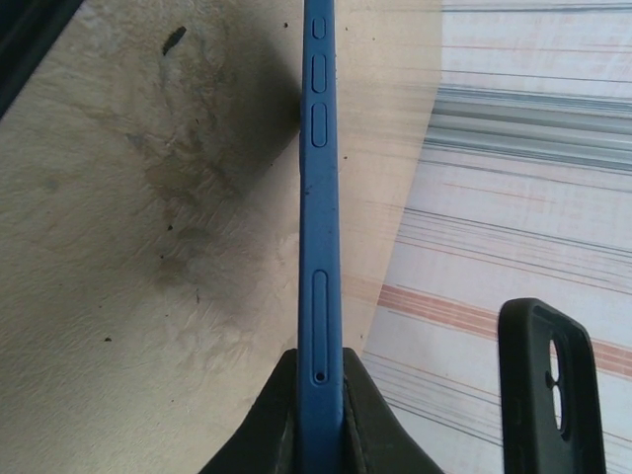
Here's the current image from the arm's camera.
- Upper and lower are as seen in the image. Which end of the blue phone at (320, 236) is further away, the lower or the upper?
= Upper.
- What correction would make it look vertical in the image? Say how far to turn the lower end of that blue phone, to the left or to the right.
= 0 deg.
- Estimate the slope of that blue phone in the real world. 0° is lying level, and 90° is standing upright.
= 19 deg.
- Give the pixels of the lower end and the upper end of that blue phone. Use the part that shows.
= (321, 473) and (319, 0)
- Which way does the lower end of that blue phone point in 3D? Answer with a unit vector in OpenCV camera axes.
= [0.00, 0.94, -0.35]
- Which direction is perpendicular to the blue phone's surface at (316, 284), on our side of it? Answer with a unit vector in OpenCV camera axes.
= [0.09, -0.34, -0.94]
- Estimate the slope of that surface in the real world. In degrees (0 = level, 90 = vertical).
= 70 deg.
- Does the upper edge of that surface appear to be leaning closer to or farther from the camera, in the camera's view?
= Farther.
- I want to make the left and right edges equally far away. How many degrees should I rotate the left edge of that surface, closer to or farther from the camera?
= Turn it 5 deg farther from the camera.
